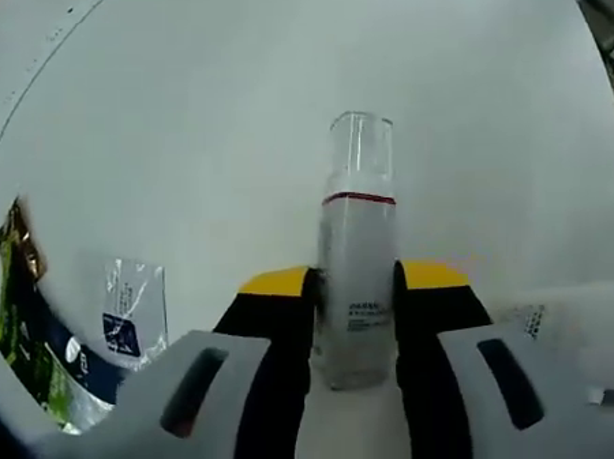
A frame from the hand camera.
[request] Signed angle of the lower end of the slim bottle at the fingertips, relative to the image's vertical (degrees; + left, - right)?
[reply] 3
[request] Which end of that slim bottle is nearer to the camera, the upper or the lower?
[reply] The lower end
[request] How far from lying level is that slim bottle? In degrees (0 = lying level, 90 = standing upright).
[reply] 2 degrees
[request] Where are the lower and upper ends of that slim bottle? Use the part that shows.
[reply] (349, 390) and (362, 112)
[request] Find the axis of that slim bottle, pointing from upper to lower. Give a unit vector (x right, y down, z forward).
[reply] (-0.10, 0.98, -0.19)
